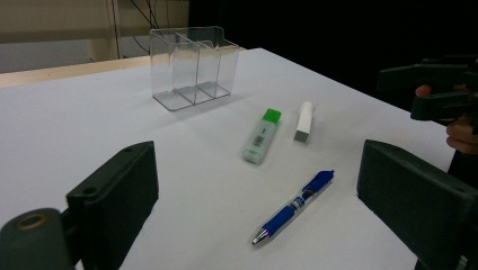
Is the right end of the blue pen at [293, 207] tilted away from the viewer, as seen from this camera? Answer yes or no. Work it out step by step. Ends: right [332, 170]; left [253, 245]
Axis, left to right (right, down, forward): (0.69, -0.33, 0.65)
Result: yes
